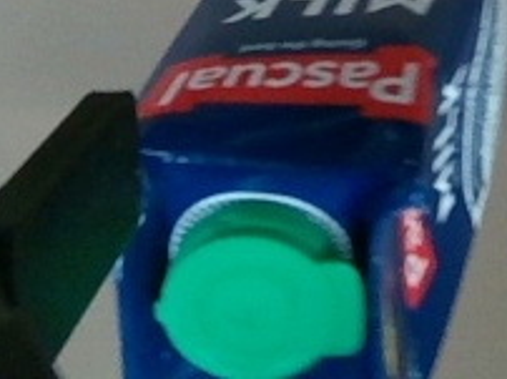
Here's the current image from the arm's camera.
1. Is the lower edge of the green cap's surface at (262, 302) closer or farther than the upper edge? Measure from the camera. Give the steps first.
Normal (right, down, forward): (-0.20, 0.54, -0.82)
Result: farther
